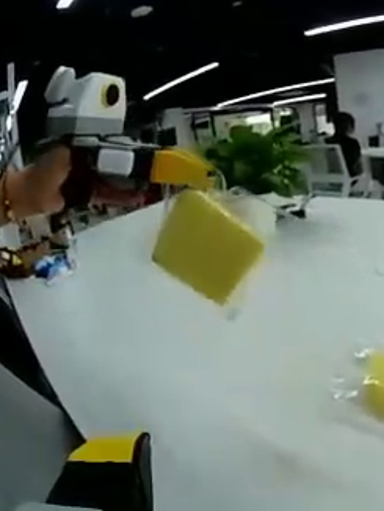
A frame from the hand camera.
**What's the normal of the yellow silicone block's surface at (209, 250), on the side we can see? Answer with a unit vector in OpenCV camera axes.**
x=-0.40, y=0.15, z=-0.90

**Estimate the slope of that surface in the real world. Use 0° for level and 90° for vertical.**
77 degrees.

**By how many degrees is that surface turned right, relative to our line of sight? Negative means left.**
-21

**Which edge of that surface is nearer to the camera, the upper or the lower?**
The upper edge.

